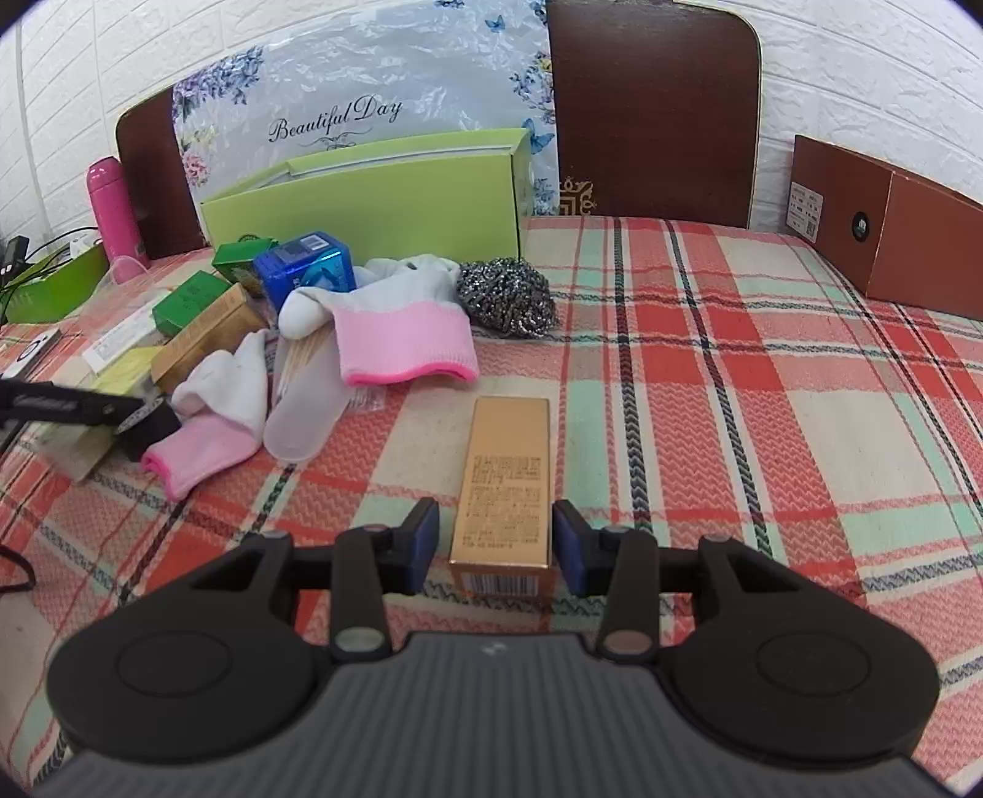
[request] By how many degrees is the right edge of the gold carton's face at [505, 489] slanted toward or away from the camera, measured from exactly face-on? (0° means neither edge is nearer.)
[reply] 2 deg toward
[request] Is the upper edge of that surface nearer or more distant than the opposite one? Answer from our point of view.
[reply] more distant
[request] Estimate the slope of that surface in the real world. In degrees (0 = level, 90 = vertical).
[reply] 2 deg
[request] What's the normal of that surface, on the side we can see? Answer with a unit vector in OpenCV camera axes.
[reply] [-0.05, -0.78, -0.63]
